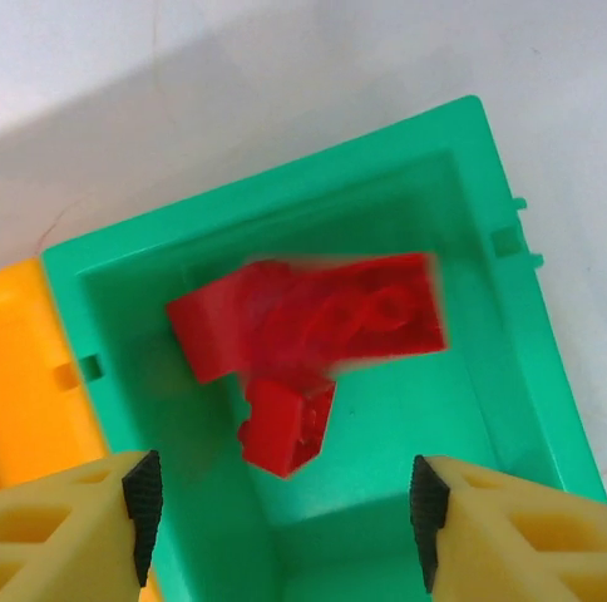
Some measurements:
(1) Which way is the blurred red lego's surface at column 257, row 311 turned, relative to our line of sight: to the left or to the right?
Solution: to the left
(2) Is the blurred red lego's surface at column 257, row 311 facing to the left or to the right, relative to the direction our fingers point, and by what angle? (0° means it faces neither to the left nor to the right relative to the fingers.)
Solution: 15 degrees to the left
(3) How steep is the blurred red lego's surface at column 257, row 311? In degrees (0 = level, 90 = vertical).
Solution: 7 degrees
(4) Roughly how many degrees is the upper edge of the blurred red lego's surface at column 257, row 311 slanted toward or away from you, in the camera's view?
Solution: 9 degrees toward me
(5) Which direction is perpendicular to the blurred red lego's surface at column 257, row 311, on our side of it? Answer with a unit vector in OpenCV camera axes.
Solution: x=-0.22, y=0.13, z=-0.97
